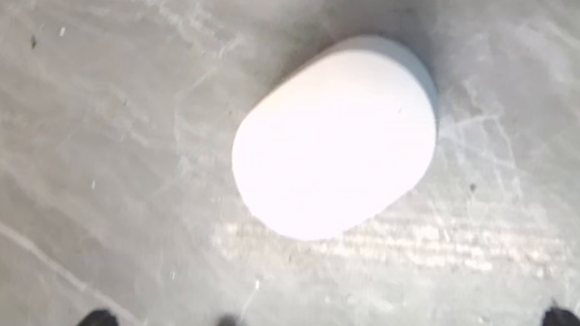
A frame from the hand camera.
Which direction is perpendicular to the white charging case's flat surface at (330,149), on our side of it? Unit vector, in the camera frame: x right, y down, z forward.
x=-0.29, y=0.44, z=-0.85

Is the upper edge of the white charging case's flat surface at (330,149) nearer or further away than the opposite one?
Nearer.

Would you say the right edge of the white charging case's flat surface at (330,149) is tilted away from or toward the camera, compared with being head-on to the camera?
Toward the camera.

